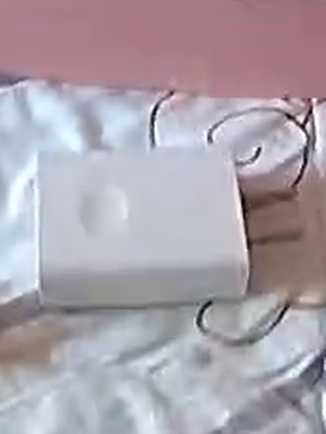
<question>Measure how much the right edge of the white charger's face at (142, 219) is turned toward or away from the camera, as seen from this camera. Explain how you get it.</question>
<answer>Normal (right, down, forward): x=0.00, y=-0.47, z=-0.88
Result: toward by 1 degree</answer>
